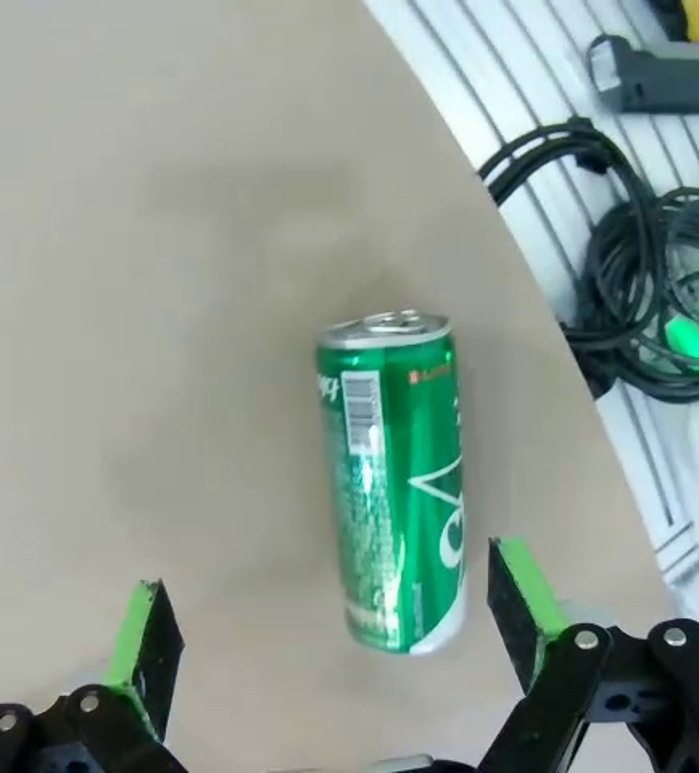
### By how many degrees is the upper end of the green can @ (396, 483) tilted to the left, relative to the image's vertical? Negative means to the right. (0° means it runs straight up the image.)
4

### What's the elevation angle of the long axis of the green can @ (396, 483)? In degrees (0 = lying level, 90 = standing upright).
0°.

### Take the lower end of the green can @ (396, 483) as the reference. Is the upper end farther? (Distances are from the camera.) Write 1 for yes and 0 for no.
0

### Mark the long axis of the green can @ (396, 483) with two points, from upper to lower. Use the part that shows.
(381, 312) and (407, 654)

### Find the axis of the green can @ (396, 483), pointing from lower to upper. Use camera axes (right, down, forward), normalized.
(-0.10, -0.96, -0.25)

